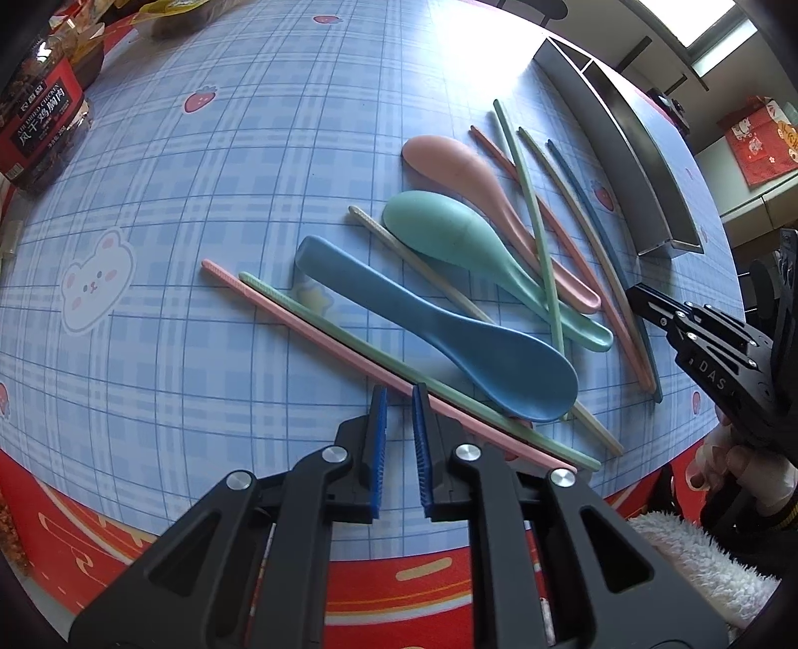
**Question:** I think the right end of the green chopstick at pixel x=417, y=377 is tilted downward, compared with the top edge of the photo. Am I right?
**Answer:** Yep.

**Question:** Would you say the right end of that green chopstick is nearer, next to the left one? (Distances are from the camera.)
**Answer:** Nope.

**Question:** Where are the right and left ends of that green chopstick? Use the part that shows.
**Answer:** x=599, y=469 and x=239, y=273

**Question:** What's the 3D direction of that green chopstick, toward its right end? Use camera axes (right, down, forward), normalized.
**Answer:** x=0.86, y=0.50, z=0.10

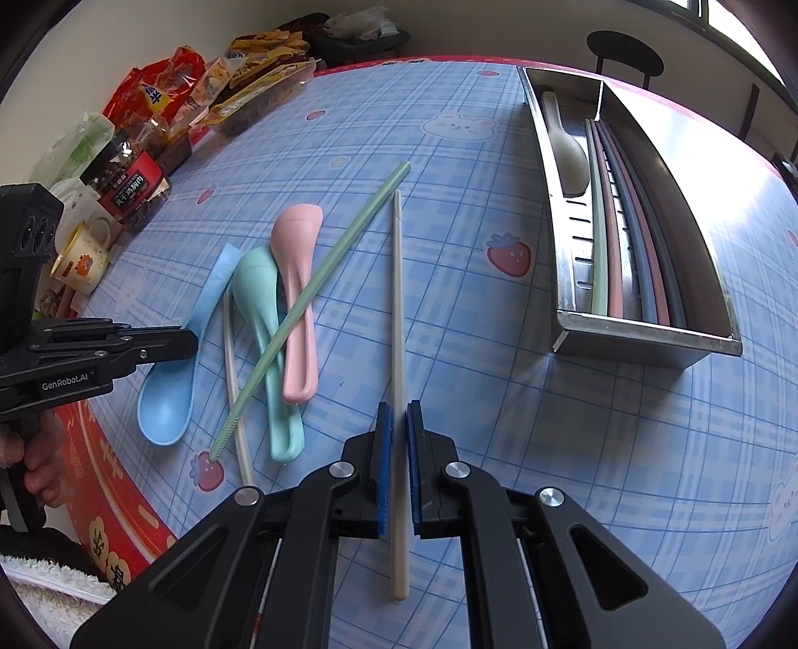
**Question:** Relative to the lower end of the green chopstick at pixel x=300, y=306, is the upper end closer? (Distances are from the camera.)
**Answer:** Nope.

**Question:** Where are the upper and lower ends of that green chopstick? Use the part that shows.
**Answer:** x=409, y=162 and x=211, y=461

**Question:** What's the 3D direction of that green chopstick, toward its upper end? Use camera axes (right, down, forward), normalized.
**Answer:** x=0.45, y=-0.82, z=0.35

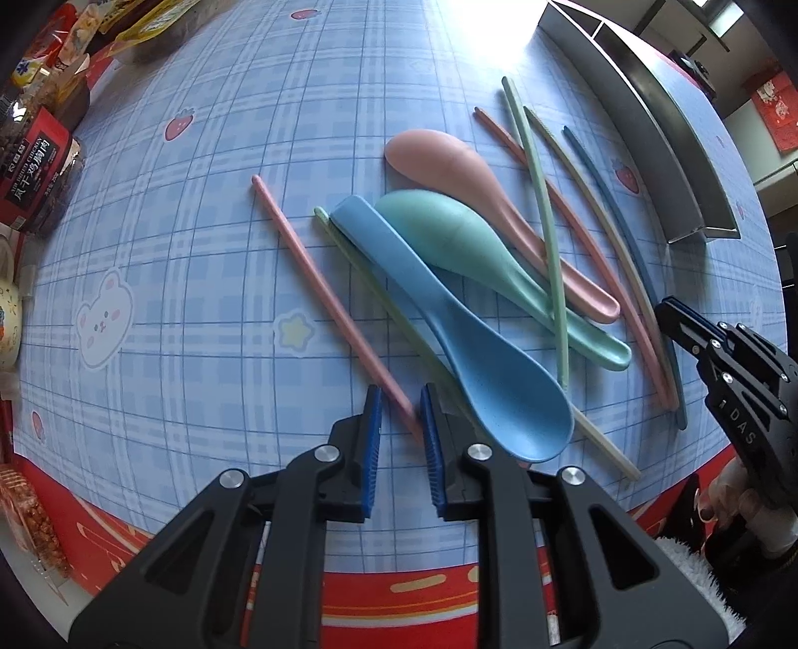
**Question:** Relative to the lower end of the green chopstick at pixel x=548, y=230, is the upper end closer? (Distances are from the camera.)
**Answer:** Nope.

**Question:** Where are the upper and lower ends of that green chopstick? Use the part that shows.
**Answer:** x=504, y=76 and x=562, y=390

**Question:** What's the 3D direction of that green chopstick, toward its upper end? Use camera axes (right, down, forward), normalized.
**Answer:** x=-0.01, y=-0.99, z=0.14

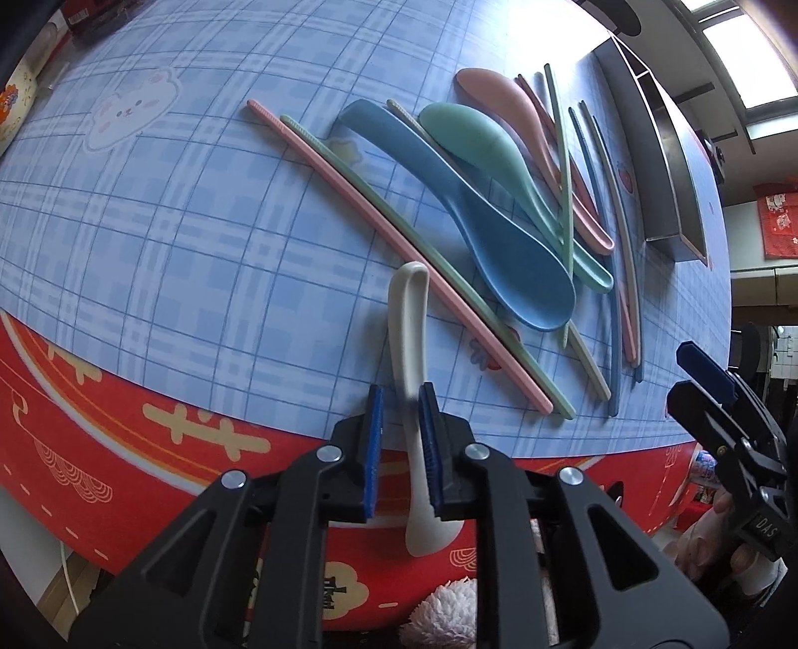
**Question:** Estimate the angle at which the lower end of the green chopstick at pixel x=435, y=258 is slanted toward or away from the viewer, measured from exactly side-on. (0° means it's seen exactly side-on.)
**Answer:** Away by 14 deg.

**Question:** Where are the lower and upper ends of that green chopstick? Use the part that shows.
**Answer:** x=572, y=419 and x=281, y=115

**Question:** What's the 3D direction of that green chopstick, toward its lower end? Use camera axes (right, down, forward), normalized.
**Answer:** x=0.70, y=0.68, z=0.21

